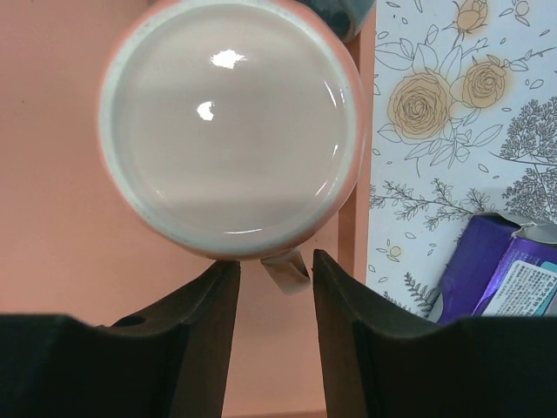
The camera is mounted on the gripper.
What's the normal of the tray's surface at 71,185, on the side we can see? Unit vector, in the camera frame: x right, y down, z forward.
[0.08, 0.27, -0.96]
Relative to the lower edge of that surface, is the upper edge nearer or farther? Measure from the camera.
nearer
